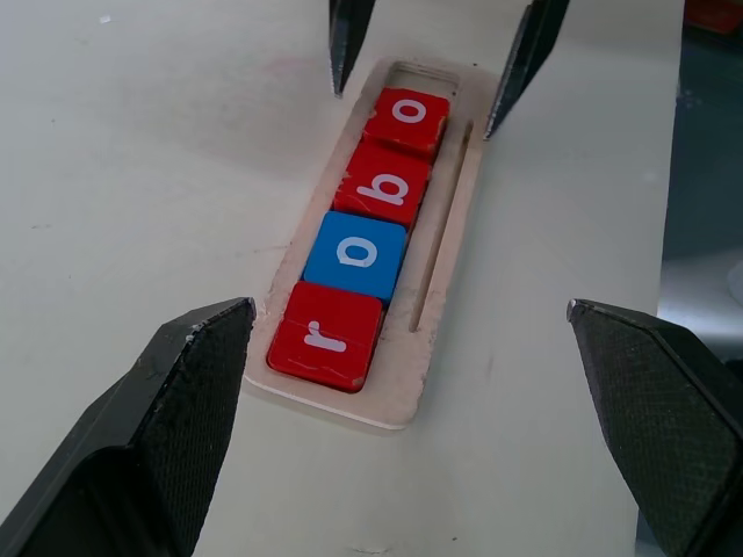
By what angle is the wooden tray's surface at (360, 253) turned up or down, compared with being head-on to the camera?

31 degrees up.

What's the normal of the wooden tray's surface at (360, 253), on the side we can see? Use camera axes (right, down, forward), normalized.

(0.05, -0.46, -0.89)

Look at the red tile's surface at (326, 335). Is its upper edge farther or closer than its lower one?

Farther.

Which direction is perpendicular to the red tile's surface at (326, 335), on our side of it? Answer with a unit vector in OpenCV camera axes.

(0.04, -0.45, -0.89)

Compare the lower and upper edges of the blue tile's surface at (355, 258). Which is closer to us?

Lower.

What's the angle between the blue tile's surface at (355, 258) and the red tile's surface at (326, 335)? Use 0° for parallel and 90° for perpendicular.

2 degrees.

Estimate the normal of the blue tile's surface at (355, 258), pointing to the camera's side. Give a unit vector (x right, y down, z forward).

(0.05, -0.48, -0.87)

